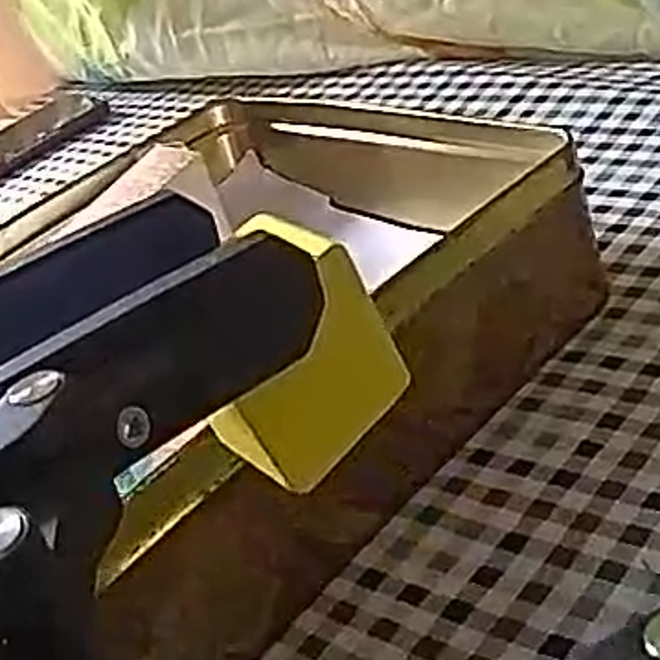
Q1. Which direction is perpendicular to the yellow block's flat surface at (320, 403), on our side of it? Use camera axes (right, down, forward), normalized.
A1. (0.55, 0.32, -0.77)

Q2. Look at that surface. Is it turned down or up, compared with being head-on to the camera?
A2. Down.

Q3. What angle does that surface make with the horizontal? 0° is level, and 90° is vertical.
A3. 85 deg.

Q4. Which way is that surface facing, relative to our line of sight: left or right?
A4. Right.

